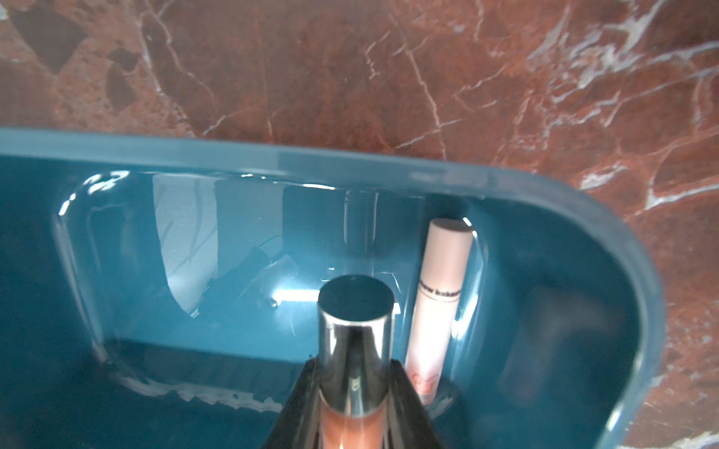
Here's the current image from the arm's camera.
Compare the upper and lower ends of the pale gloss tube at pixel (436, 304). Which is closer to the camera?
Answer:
upper
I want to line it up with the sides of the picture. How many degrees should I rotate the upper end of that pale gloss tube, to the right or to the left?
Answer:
turn it left by 13 degrees
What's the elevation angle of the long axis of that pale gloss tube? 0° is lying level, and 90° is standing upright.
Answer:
4 degrees
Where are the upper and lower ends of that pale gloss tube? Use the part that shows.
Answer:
(455, 219) and (414, 400)
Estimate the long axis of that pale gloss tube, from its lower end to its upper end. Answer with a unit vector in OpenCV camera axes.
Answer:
x=0.09, y=-0.93, z=-0.36
